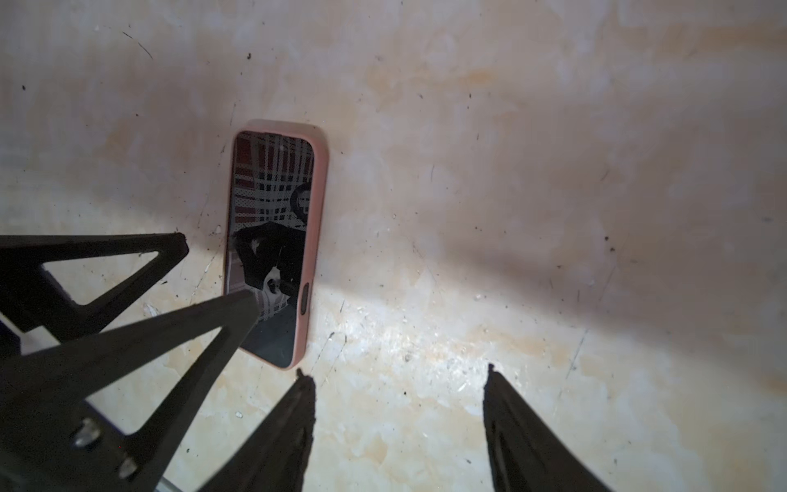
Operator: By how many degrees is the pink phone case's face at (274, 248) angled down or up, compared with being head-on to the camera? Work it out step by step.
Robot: Normal (right, down, forward): x=-0.39, y=0.09, z=-0.92
Result: 7° down
